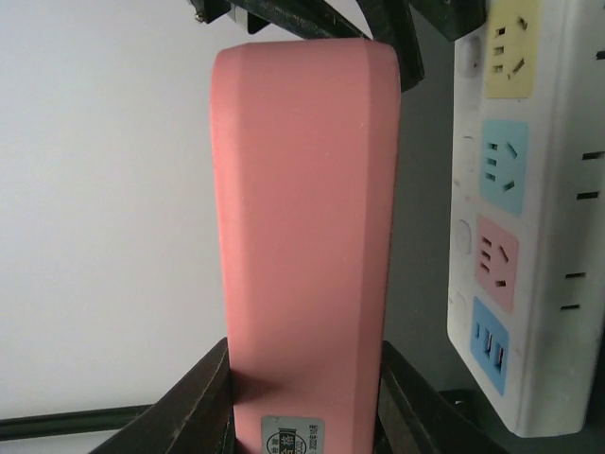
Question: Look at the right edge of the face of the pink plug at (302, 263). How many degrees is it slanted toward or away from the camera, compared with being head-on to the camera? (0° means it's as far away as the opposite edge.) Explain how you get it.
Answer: Normal (right, down, forward): [-0.10, 0.25, -0.96]
Result: toward the camera by 6°

